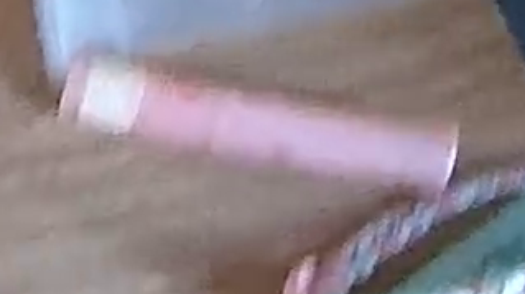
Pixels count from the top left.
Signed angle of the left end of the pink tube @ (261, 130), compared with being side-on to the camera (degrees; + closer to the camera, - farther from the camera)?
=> 3
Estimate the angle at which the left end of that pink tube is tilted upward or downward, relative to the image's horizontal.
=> upward by 12 degrees
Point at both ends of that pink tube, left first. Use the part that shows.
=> (65, 79) and (459, 167)
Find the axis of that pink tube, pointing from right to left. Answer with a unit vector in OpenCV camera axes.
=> [-0.97, -0.24, -0.06]
